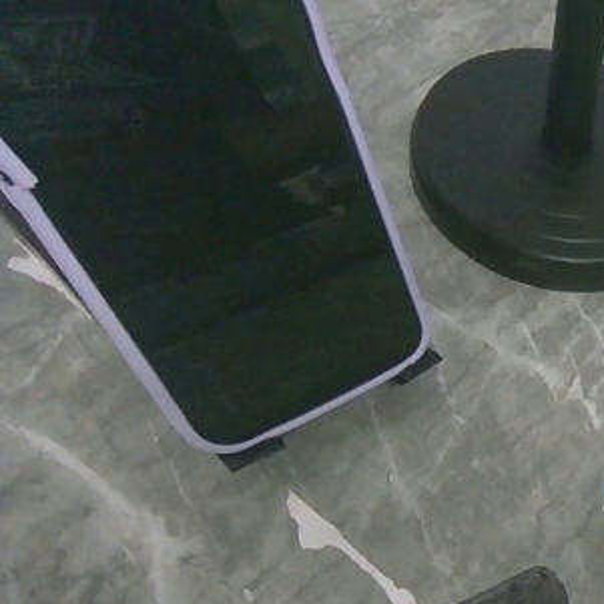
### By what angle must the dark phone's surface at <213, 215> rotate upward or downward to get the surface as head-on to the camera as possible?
Turn it 21° up

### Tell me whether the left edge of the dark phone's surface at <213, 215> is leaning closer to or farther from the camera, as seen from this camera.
Closer

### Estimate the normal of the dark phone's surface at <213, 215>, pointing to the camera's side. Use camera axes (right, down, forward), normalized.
[0.40, 0.39, -0.83]

